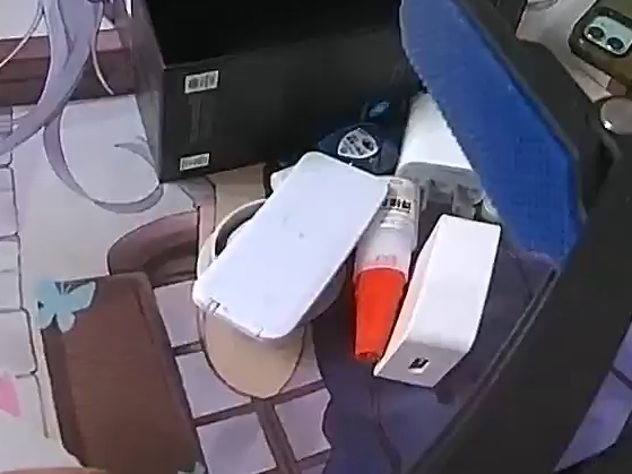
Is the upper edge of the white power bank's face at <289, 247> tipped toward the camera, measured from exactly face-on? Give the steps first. Normal (right, down, forward): [0.17, -0.51, -0.84]
Result: Nope.
